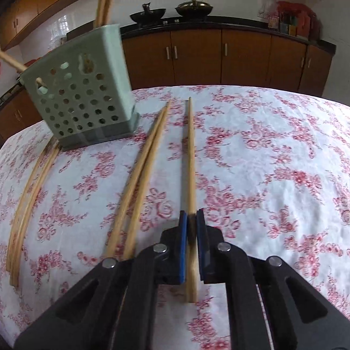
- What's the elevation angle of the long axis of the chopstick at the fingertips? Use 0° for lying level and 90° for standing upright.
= 0 degrees.
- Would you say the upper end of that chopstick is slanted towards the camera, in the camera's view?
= Nope.
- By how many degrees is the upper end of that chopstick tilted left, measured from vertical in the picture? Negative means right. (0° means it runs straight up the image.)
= 1
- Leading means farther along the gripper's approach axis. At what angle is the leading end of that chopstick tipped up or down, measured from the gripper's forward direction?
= Up by 38 degrees.
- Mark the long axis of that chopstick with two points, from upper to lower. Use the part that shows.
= (190, 97) and (193, 302)
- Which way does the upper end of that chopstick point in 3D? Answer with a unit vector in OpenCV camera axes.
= [0.05, -0.79, 0.61]
